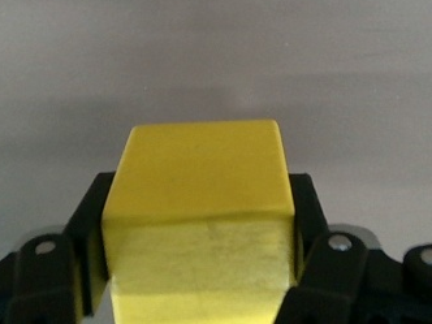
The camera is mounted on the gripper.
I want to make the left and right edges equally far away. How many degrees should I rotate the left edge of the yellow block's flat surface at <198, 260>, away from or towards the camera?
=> Turn it towards the camera by 4°.
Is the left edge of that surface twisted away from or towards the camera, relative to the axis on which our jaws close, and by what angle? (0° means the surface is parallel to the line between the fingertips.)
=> 0°.
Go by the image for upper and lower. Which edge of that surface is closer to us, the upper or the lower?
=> The upper edge.
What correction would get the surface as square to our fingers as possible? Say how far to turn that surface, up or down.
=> Turn it up by 7°.
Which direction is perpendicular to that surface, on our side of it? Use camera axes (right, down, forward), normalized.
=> [-0.03, 0.50, -0.86]
